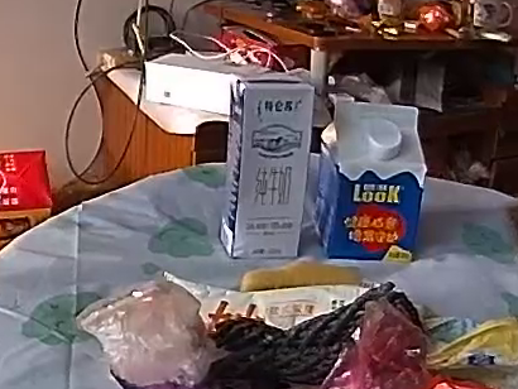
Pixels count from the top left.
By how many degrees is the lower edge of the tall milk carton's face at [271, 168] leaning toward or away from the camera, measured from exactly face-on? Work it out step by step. Normal (right, down, forward): [0.26, 0.37, -0.89]
Result: 21 deg away
